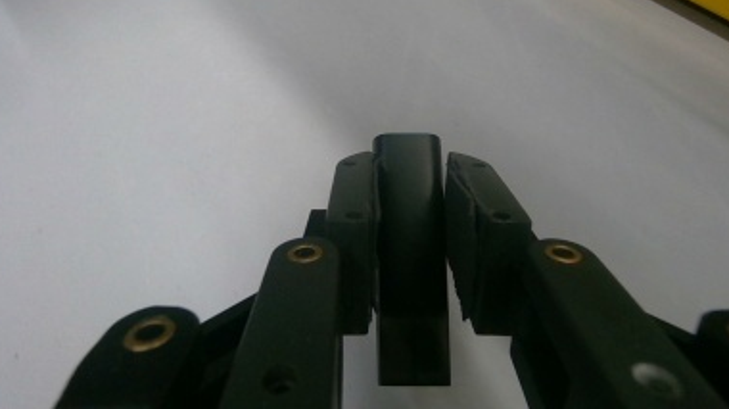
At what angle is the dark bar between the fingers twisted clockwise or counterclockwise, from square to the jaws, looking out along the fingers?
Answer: CCW by 2 deg.
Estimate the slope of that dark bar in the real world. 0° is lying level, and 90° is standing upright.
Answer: 14 deg.
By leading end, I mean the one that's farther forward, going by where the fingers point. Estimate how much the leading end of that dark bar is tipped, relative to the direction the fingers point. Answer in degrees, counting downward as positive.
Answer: -56
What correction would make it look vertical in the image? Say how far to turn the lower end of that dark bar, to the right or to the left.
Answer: Turn it left by 3 deg.
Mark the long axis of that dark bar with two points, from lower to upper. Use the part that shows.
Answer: x=418, y=385 and x=406, y=134
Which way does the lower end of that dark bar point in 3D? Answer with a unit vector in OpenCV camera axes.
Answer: x=0.02, y=0.97, z=-0.22
